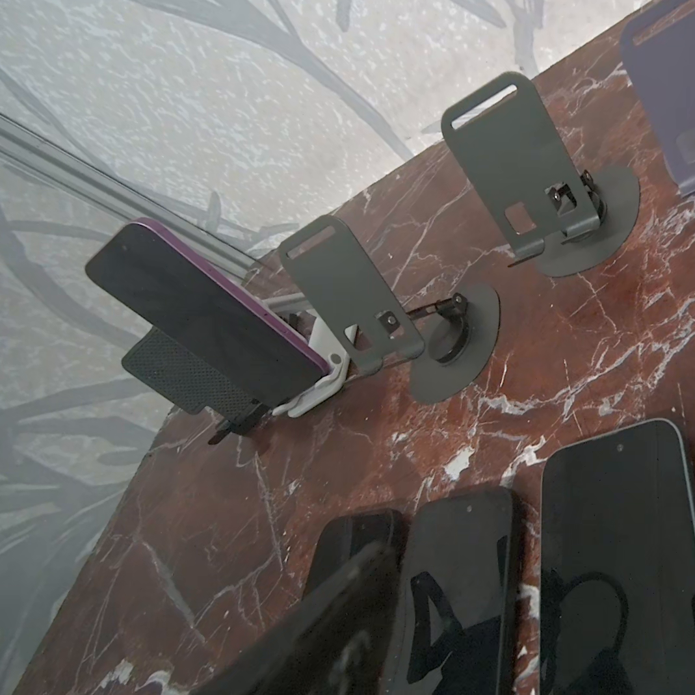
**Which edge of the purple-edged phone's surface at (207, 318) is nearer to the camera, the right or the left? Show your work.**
Normal (right, down, forward): (-0.39, 0.61, -0.69)
Result: The right edge

